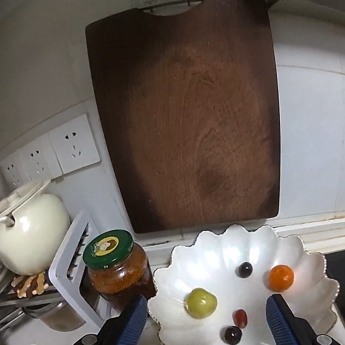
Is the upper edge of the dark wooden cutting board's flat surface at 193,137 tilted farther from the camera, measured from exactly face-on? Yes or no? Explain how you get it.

Normal (right, down, forward): (-0.10, 0.34, -0.94)
Result: No.

